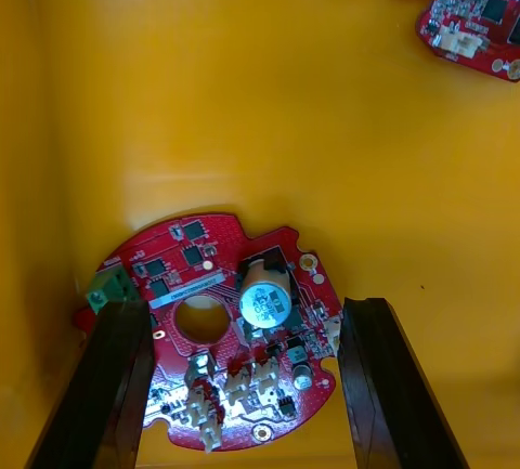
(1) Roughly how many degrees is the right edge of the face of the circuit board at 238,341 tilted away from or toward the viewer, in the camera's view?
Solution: Toward by 6 degrees.
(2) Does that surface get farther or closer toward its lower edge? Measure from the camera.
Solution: Farther.
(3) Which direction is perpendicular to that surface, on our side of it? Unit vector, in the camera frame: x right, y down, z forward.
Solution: (-0.04, 0.44, -0.90)
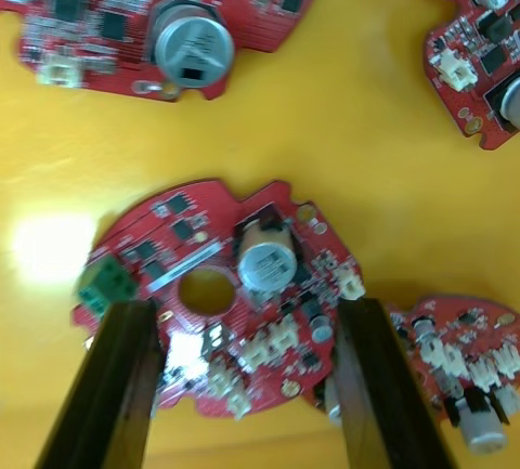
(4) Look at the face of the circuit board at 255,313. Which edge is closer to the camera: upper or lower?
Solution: Upper.
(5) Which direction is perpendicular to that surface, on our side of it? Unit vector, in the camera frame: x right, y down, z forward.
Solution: (0.03, 0.52, -0.85)
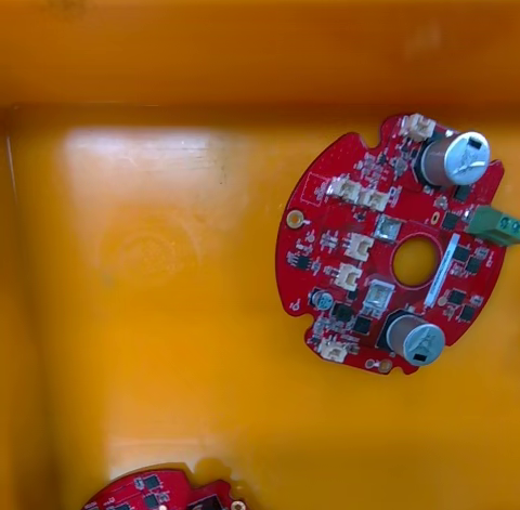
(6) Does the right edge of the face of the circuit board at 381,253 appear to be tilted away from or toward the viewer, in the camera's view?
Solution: Away.
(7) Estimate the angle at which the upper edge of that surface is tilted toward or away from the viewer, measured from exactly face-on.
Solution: Toward by 8 degrees.
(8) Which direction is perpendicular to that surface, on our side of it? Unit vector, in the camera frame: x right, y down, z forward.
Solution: (0.18, 0.11, -0.98)
